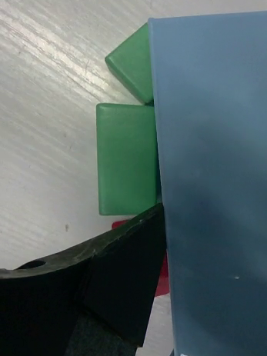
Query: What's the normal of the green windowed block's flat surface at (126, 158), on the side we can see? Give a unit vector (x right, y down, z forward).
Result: (0.00, 0.18, -0.98)
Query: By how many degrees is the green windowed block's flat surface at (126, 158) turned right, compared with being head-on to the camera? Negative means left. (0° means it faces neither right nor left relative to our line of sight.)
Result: -1
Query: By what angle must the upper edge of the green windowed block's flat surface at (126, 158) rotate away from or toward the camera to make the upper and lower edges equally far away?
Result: turn it away from the camera by 7°
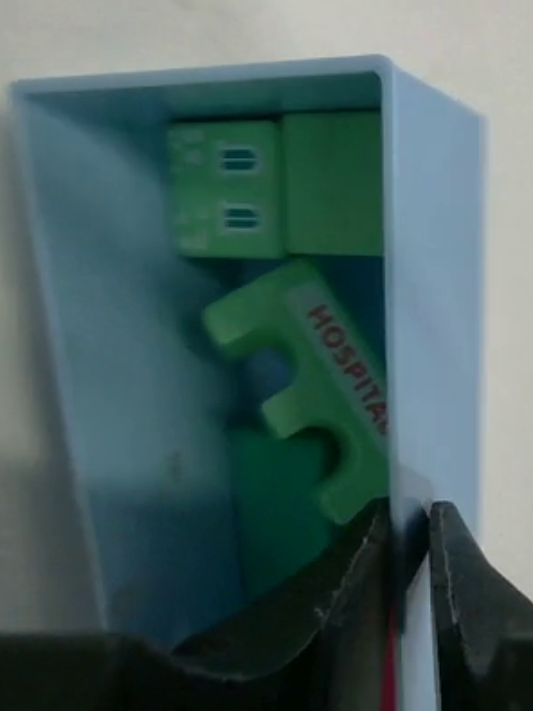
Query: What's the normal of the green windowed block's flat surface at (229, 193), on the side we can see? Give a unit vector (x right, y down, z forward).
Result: (-0.50, 0.18, -0.85)
